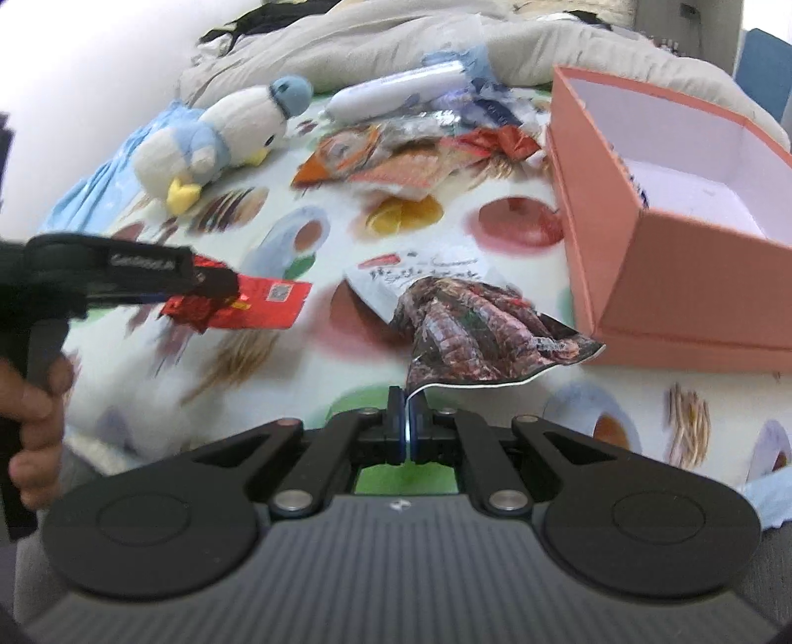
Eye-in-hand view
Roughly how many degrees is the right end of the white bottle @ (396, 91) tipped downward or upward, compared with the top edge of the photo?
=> 16° upward.
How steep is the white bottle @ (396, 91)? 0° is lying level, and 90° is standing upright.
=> 11°.
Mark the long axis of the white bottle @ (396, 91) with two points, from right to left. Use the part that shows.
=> (466, 73) and (327, 114)
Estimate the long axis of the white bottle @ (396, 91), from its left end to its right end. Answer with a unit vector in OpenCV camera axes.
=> [0.95, -0.28, -0.13]
